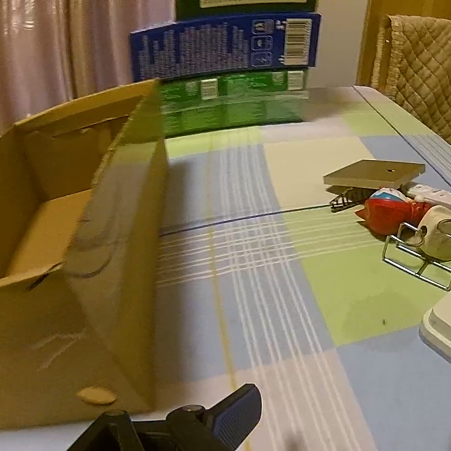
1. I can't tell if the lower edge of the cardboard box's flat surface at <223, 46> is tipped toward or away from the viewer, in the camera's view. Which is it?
away
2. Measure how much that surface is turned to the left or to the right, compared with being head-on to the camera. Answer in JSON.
{"direction": "none", "degrees": 0}
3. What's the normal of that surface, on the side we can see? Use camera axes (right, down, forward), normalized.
[0.06, 0.60, -0.80]
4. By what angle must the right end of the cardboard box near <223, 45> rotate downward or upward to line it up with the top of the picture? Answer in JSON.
{"turn": "down", "degrees": 6}
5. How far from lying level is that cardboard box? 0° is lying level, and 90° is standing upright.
1°
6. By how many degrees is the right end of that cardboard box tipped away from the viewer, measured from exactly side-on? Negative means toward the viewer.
0
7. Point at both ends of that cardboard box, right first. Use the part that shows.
<318, 41> and <129, 61>
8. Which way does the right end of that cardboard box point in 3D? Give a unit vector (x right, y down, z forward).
[0.99, -0.14, -0.02]
